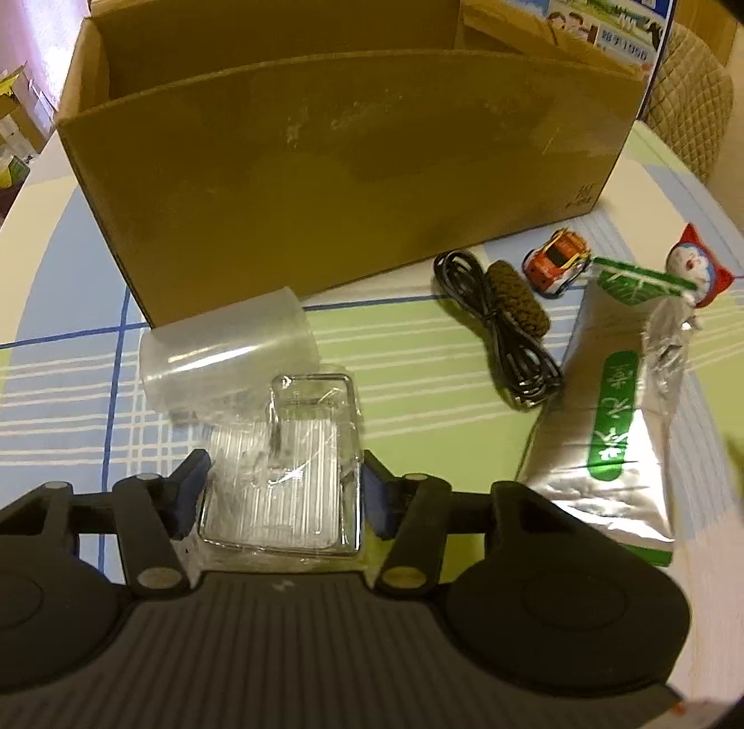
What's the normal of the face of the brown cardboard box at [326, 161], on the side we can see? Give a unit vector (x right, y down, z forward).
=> x=0.44, y=0.82, z=-0.37
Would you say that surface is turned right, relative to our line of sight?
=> Yes
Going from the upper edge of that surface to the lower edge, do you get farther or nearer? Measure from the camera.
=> Farther
